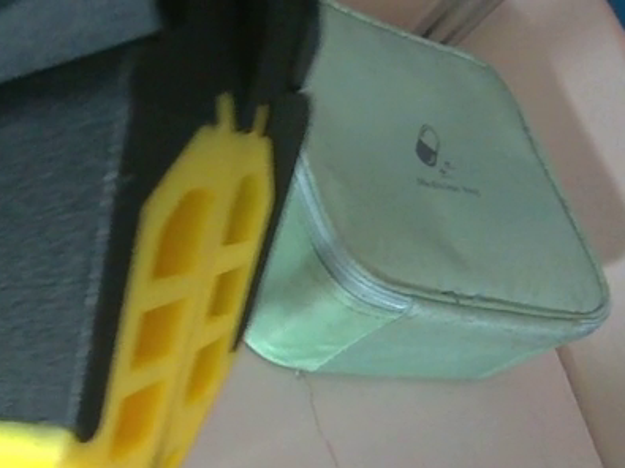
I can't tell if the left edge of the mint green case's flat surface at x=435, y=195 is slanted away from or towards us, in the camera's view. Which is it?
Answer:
towards us
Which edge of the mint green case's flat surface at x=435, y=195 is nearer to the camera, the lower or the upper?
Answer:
the lower edge
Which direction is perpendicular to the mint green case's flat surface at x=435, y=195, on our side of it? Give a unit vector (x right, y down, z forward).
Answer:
x=0.63, y=-0.53, z=-0.57
